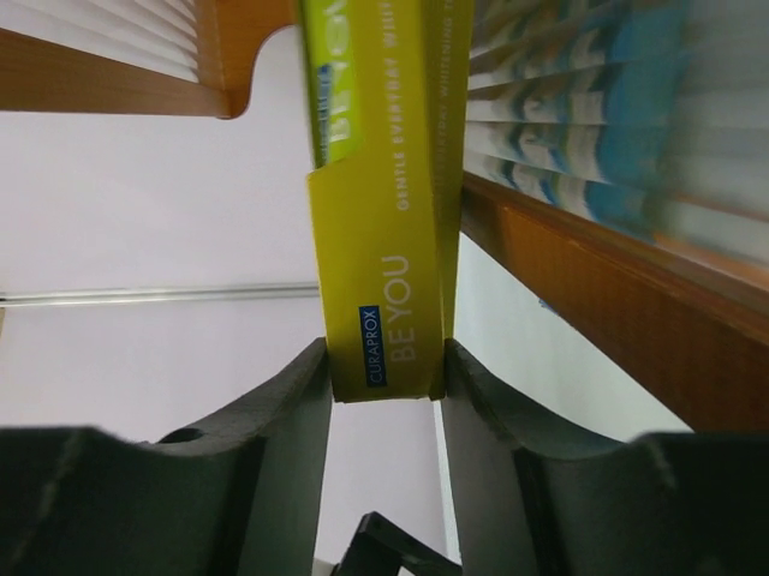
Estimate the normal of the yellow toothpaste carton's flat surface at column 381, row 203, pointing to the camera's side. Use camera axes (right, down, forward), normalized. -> (0.02, 0.27, -0.96)
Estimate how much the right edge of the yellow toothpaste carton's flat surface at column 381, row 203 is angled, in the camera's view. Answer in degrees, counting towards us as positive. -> -1
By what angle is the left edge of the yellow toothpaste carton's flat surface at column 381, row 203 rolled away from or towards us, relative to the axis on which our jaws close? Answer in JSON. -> {"direction": "towards", "degrees": 2}
